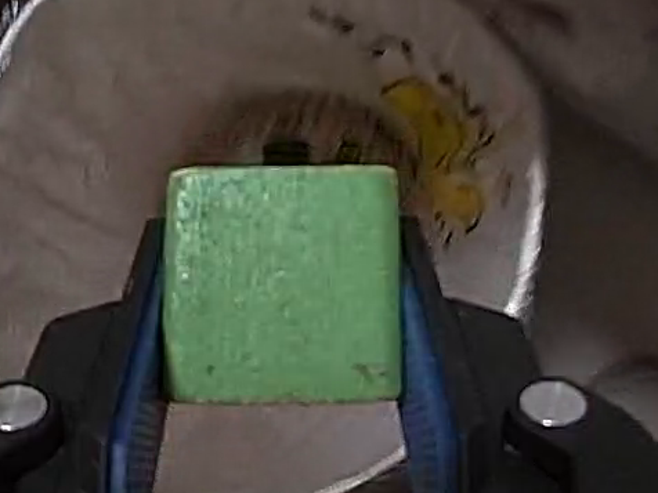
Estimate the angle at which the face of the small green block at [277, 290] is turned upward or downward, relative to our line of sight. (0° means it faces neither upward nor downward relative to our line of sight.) Upward by 6 degrees.
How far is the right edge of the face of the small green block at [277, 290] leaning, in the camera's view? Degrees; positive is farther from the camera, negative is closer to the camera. 2
